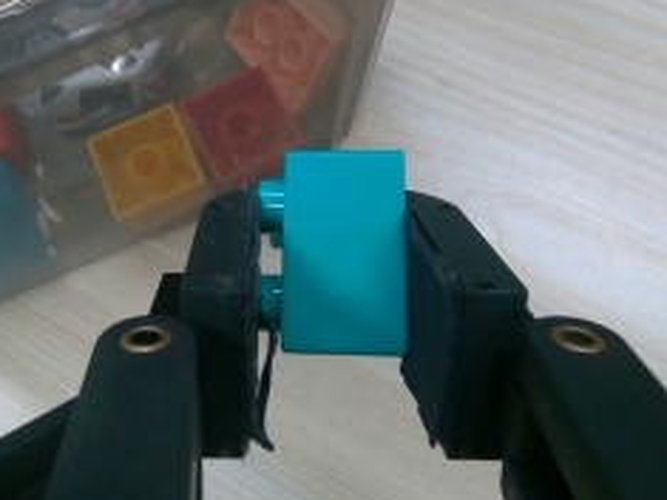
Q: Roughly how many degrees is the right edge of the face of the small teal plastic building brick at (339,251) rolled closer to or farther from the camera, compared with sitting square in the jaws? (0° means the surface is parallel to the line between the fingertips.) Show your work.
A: Normal (right, down, forward): x=0.06, y=-0.19, z=-0.98
Line between the fingertips: x=0.99, y=0.00, z=0.11
Result: Closer by 3 degrees.
